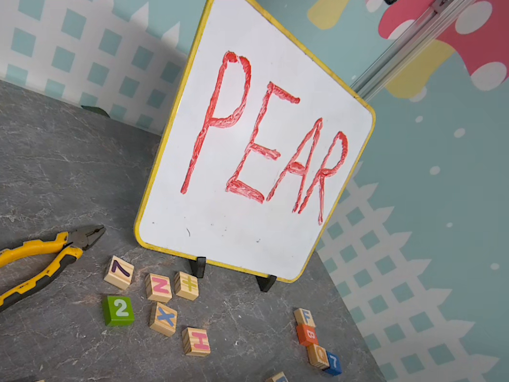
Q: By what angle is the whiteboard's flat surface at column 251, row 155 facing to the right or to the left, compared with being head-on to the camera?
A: right by 42°
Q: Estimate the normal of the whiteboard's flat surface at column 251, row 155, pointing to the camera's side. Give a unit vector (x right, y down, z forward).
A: [0.67, 0.22, -0.71]
